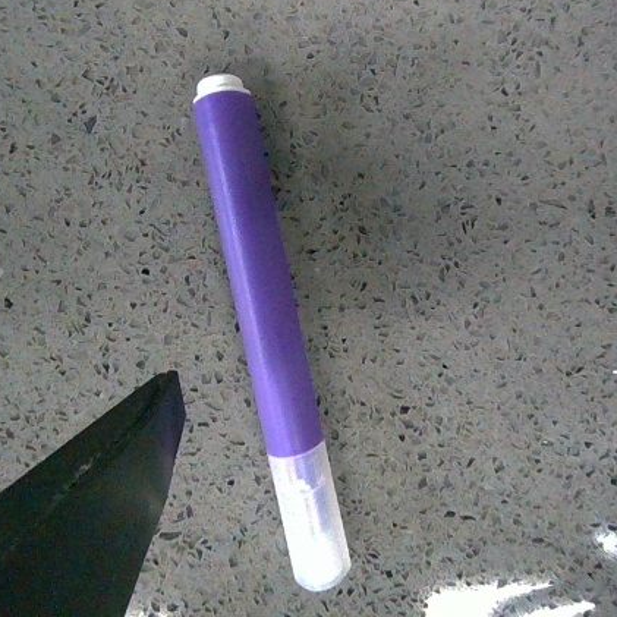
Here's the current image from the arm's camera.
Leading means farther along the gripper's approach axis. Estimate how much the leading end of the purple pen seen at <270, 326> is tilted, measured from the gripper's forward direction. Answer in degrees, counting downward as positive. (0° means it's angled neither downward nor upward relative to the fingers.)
-61

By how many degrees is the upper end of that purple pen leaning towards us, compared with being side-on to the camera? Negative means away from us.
5

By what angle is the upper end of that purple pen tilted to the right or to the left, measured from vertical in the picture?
To the left by 12 deg.

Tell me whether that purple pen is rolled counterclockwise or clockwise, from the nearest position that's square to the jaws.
Counterclockwise.

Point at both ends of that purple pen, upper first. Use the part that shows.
<218, 74> and <325, 589>

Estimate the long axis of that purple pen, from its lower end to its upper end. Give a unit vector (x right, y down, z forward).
[-0.20, -0.98, -0.05]

